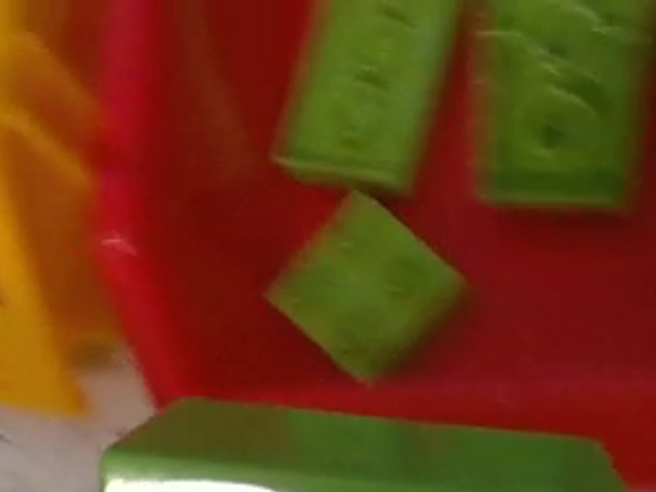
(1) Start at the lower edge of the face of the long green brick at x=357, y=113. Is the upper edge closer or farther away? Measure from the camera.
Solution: farther away
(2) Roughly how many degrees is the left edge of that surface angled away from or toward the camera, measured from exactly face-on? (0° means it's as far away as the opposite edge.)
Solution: 17 degrees away
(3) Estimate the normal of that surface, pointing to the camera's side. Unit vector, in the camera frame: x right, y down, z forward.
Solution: (-0.28, -0.36, -0.89)
